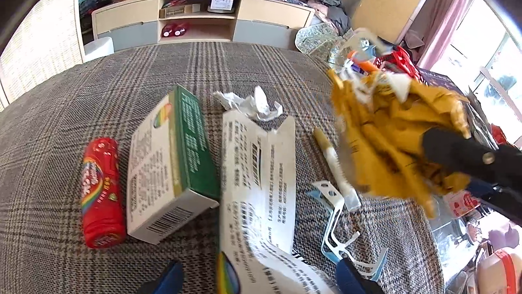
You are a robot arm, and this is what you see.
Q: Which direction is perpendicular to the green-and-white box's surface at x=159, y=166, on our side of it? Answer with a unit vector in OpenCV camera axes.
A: x=-0.46, y=-0.43, z=-0.78
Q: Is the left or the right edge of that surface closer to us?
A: Right.
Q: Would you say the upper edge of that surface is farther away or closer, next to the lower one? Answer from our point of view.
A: Farther away.
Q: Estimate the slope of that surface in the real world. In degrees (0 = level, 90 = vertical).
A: 43°.
